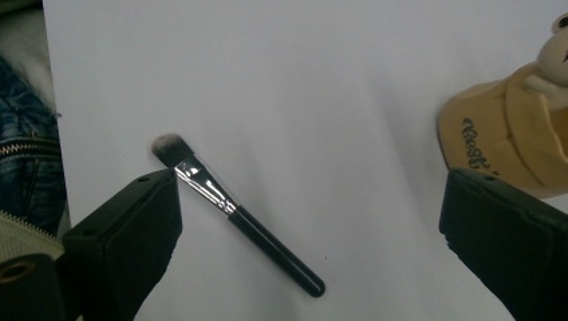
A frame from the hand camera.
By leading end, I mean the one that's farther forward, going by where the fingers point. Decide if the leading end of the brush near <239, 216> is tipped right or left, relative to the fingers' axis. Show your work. Ends: left <157, 138>; right <323, 294>
Axis, right to left (right, down, forward): [-0.74, -0.66, 0.09]
Fingers: [-0.01, -0.31, 0.95]
Result: Left.
